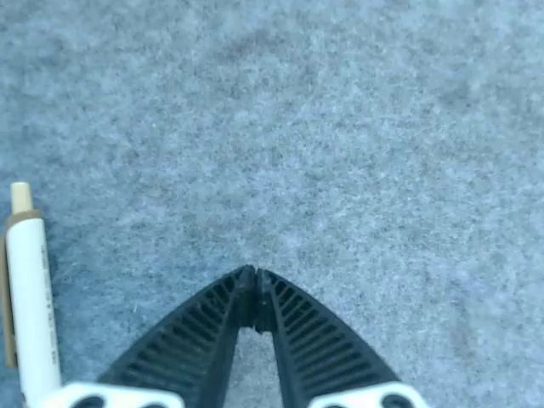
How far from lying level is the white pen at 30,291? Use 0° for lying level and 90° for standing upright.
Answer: 3°
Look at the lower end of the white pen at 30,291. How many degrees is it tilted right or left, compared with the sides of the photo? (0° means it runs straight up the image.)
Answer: 6° right
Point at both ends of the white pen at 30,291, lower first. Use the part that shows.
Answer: 43,405 and 20,182
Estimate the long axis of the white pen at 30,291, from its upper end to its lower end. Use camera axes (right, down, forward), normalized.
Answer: [0.15, 0.98, -0.10]
